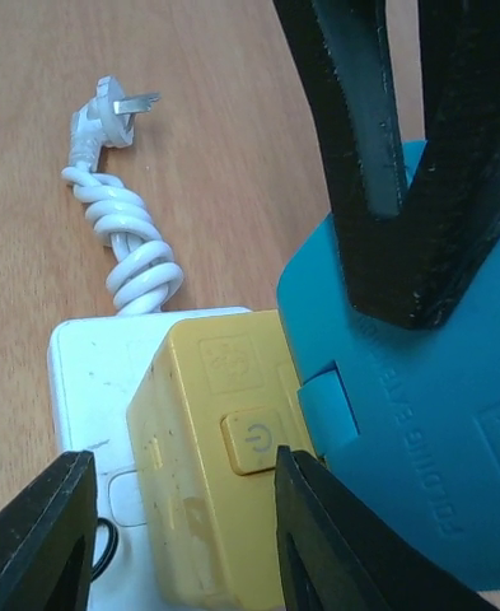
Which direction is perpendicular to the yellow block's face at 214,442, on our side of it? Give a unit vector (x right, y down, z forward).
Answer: (0.36, -0.45, -0.82)
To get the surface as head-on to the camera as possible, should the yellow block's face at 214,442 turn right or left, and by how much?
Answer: turn it 18 degrees left
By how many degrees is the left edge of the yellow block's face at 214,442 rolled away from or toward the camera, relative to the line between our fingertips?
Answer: 14 degrees toward the camera
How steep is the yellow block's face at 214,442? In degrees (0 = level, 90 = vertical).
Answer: 3 degrees
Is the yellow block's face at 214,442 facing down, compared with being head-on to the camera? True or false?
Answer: false
